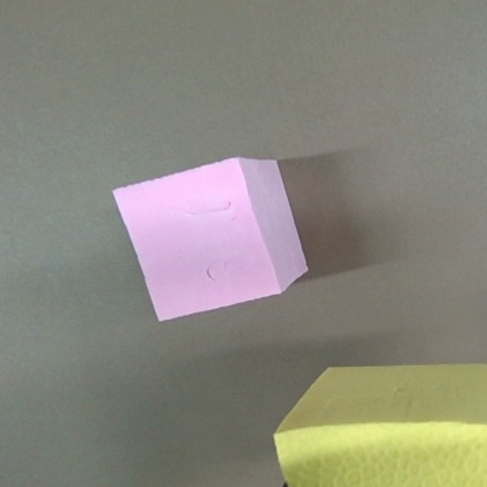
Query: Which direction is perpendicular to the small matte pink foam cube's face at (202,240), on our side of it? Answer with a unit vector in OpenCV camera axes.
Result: (-0.33, 0.11, -0.94)
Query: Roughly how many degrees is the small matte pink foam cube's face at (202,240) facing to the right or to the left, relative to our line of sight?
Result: left by 23°
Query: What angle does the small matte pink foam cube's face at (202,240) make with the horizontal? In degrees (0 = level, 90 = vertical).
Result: 2°
